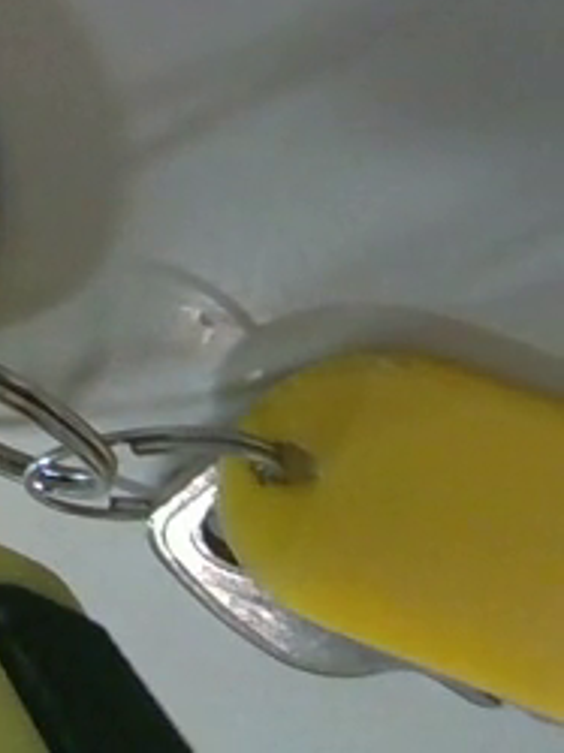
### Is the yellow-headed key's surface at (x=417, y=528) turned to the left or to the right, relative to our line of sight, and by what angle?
to the right by 5 deg

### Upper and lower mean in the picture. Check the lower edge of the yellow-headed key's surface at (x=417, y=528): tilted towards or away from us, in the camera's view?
away from us

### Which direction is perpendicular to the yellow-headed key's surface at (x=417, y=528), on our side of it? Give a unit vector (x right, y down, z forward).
x=0.02, y=0.28, z=-0.96

